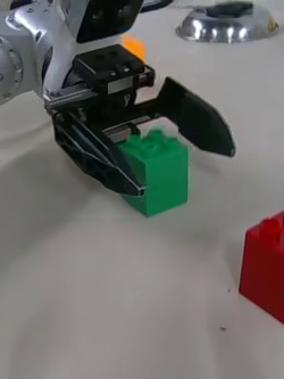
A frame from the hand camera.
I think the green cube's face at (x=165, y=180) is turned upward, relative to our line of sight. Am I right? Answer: no
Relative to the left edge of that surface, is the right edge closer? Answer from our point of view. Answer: no
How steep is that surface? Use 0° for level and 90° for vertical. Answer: 89°
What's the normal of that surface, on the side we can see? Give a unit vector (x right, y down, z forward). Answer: (0.54, 0.41, -0.73)
